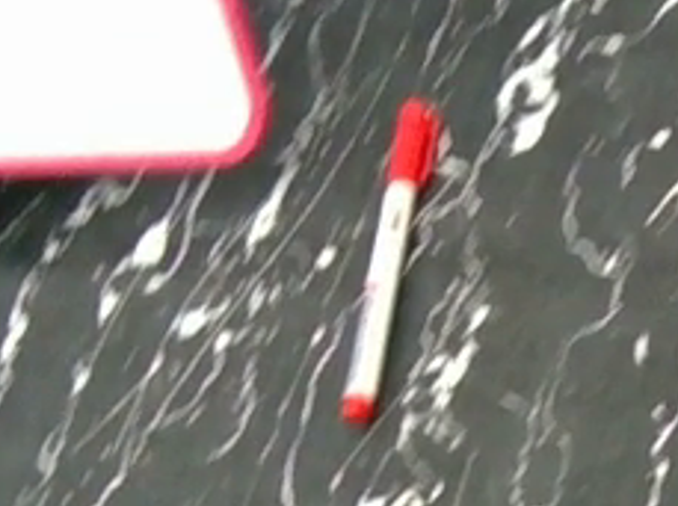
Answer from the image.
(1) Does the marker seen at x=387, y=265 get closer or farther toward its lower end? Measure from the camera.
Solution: Closer
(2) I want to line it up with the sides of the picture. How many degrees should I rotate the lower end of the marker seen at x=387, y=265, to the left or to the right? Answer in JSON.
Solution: {"turn": "right", "degrees": 12}
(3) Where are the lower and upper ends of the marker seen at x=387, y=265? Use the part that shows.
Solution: x=354, y=424 and x=422, y=102
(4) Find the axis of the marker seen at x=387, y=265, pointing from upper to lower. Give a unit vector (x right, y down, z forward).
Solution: x=-0.21, y=0.80, z=-0.56
